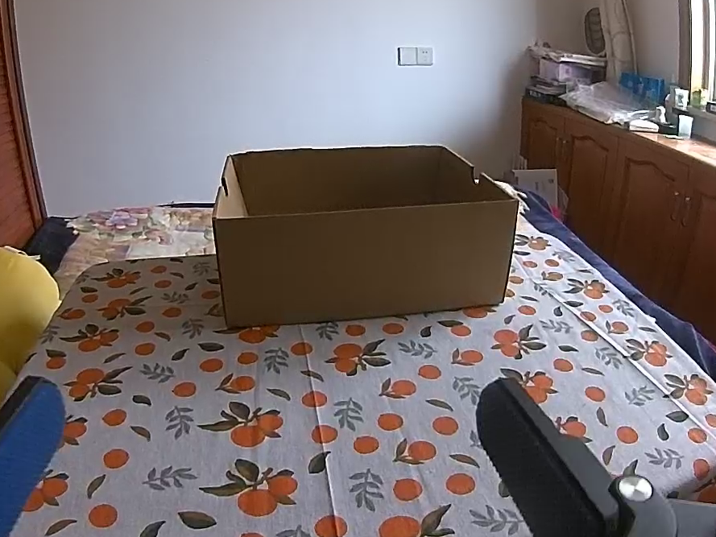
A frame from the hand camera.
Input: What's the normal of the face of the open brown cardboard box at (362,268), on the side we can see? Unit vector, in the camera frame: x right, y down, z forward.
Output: (0.19, 0.47, -0.86)
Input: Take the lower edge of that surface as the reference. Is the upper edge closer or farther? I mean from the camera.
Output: closer
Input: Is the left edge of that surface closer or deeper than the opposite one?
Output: closer
